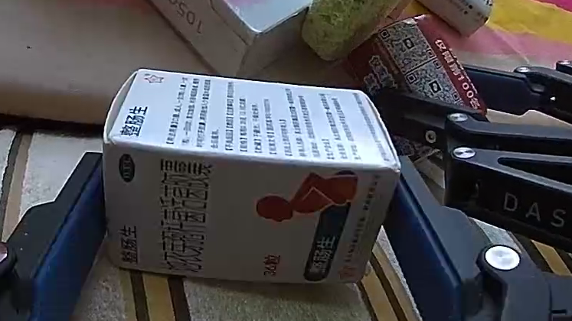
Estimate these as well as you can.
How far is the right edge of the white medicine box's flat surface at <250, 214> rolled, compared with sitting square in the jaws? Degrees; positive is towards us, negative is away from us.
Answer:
1
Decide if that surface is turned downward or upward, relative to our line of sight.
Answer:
down
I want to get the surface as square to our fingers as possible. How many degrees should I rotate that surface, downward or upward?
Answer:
turn it 6° up
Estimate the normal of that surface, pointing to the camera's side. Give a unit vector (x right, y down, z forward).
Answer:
[0.08, 0.59, -0.81]
